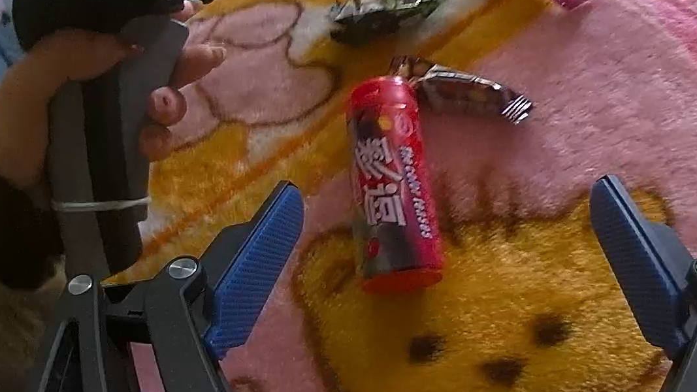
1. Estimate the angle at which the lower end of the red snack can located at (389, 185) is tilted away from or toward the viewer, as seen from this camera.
toward the viewer by 29 degrees
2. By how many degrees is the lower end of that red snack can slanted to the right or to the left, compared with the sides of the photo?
to the right by 7 degrees
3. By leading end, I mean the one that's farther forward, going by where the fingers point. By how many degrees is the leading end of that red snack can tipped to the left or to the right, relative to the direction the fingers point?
to the left by 12 degrees
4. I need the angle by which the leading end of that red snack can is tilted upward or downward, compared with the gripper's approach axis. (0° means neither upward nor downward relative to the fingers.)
upward by 34 degrees
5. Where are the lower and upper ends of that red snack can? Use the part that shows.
(403, 292) and (378, 77)
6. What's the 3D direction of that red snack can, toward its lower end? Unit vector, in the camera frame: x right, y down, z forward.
[0.04, 0.90, -0.44]
